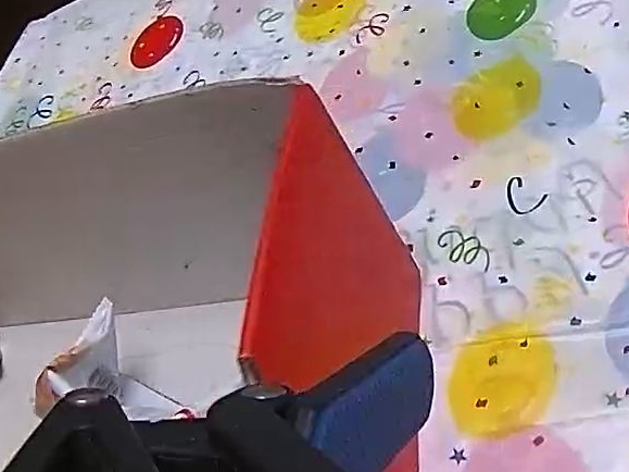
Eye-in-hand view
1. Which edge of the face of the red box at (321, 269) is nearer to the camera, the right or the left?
Left.
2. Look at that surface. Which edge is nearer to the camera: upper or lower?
Lower.
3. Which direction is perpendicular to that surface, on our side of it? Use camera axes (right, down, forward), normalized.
(0.89, -0.13, -0.44)
